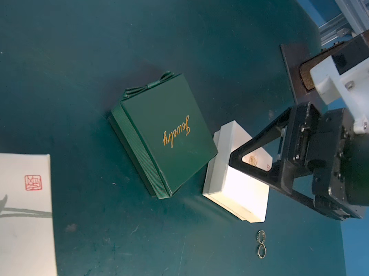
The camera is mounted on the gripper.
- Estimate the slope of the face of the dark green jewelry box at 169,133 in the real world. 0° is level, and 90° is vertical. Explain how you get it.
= Normal (right, down, forward): (0.65, -0.25, -0.72)
Up: (0.65, -0.25, -0.71)
Result: 0 degrees
